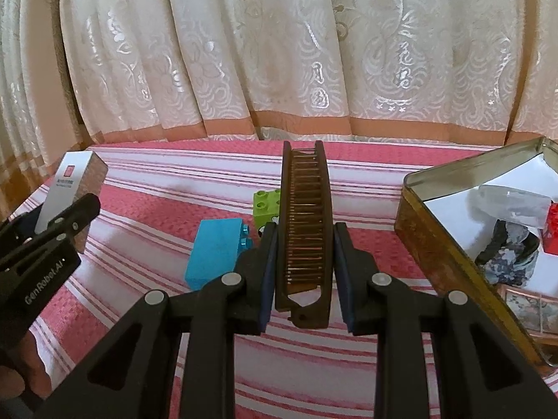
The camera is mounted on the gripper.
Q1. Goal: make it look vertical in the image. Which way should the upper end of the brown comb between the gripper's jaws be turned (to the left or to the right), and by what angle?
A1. Turn it 2° left

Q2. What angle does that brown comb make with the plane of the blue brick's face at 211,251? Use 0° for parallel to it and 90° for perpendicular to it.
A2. 22°

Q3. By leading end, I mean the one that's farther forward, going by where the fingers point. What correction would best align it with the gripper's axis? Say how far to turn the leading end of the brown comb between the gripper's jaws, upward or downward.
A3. Turn it 38° down

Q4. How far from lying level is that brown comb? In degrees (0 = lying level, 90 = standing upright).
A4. 22°

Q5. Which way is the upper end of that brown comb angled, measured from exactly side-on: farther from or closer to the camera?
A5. Farther

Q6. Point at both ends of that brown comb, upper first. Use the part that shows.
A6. 307,140 and 301,329

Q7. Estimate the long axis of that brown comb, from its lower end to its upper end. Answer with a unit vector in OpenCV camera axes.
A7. [0.08, -0.89, 0.44]

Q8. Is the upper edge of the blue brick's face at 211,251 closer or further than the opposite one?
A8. Further

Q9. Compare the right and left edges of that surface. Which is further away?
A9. Left

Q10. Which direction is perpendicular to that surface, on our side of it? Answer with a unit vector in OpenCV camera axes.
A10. [-0.12, -0.75, -0.65]

